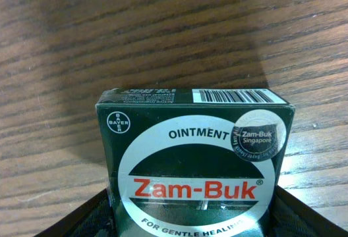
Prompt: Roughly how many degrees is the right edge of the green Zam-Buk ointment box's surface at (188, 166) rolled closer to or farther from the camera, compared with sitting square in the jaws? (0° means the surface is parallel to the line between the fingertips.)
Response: 0°.

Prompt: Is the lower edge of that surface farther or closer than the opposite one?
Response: Farther.

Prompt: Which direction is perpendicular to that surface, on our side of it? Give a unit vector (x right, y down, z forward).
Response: (-0.06, 0.32, -0.94)

